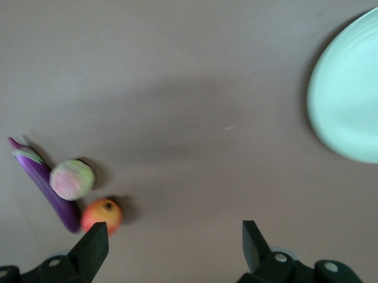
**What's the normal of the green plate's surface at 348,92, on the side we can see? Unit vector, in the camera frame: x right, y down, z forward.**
x=-0.14, y=0.28, z=-0.95

